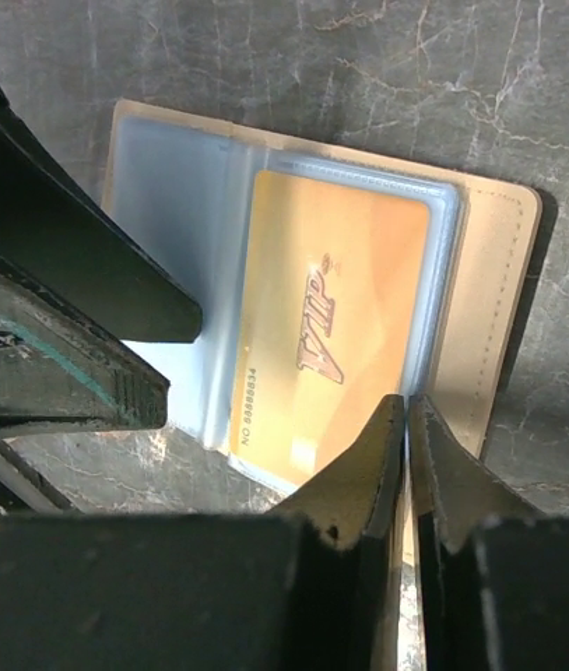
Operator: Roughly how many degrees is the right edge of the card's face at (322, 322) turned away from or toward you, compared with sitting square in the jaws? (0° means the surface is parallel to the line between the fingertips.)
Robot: 32° toward
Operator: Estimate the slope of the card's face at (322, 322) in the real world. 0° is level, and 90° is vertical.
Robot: 2°
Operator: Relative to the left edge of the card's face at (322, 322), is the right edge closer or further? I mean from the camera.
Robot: Closer
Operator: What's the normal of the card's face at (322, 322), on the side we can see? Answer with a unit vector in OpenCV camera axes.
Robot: [-0.69, 0.11, -0.71]
